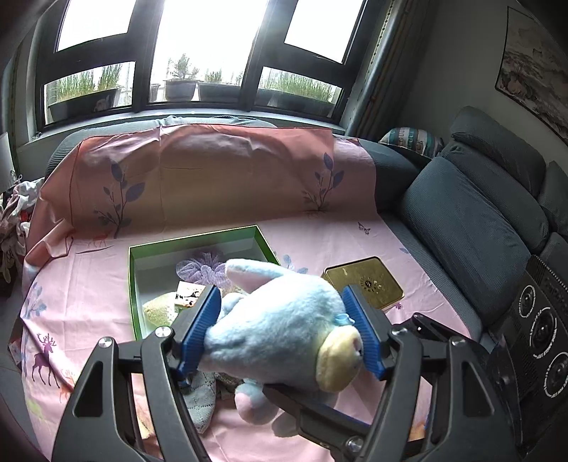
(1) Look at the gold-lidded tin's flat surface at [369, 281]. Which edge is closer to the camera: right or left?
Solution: left
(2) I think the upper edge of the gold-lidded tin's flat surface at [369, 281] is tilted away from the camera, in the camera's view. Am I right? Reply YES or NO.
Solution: YES
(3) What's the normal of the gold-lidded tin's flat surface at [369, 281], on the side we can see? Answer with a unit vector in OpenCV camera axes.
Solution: x=0.22, y=-0.73, z=-0.64
